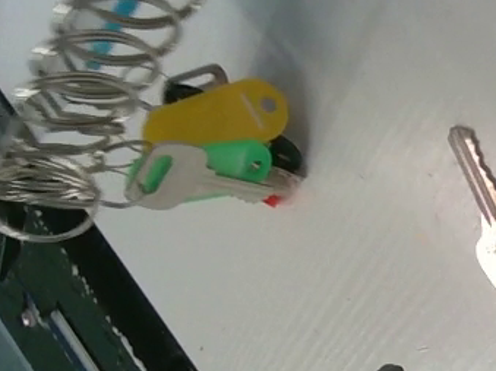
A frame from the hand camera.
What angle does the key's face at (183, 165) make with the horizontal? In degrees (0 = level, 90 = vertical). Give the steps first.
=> Normal (right, down, forward): [0.52, 0.58, -0.63]
Up: [-0.79, 0.15, -0.60]
Result: 87°
